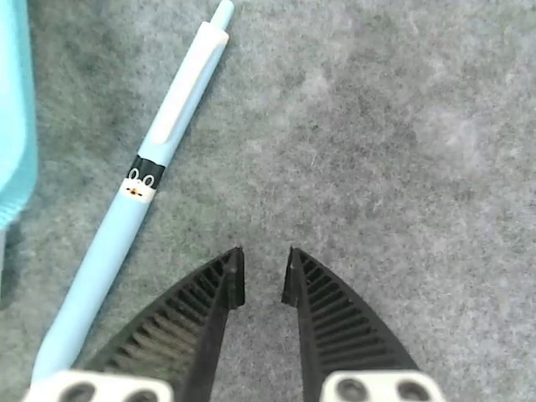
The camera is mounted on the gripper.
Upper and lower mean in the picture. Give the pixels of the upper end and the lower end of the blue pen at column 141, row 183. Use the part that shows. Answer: column 229, row 0 and column 44, row 385
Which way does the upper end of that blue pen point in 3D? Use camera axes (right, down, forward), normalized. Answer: [0.40, -0.91, 0.11]
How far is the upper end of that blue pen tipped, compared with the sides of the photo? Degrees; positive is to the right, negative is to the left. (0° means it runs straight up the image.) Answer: 26
